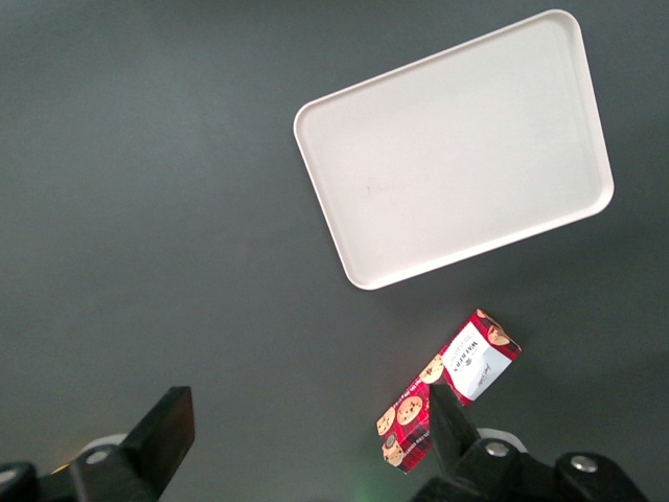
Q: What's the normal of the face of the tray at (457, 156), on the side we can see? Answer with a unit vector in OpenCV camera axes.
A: [-0.03, 0.19, -0.98]
